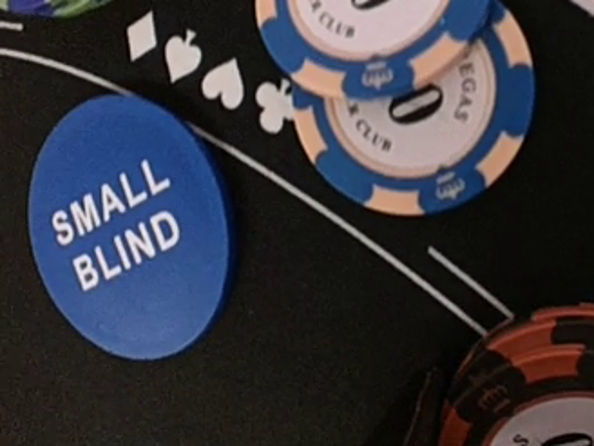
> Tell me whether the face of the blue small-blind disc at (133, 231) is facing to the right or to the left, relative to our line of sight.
Left.
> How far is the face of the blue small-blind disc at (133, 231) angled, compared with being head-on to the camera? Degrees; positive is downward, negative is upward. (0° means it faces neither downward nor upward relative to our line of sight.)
8
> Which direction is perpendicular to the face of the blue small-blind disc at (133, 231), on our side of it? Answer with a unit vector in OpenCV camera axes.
(-0.37, 0.11, -0.92)
